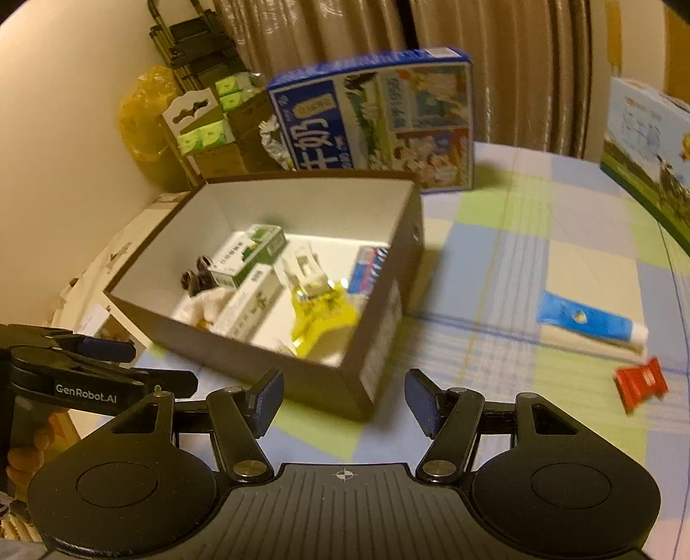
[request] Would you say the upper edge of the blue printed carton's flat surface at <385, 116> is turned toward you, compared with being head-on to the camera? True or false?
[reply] True.
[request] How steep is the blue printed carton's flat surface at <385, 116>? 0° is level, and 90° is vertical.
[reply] 89 degrees.
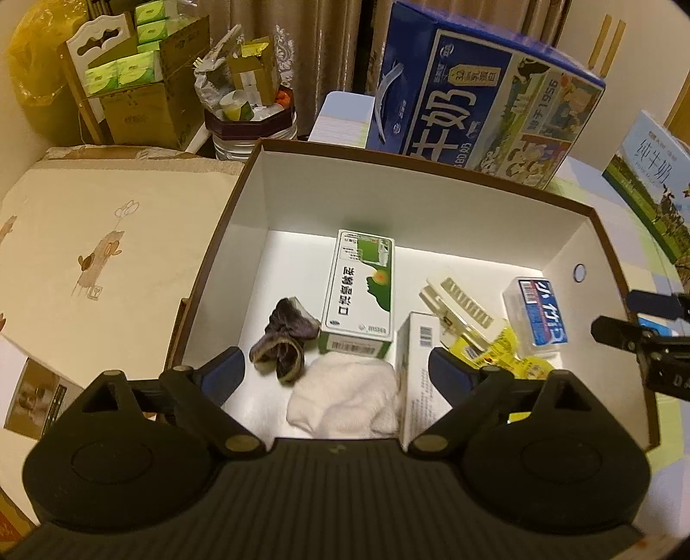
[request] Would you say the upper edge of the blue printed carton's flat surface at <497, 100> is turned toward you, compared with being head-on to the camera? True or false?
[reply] True.
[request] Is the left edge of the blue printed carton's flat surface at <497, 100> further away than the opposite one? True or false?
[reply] False.
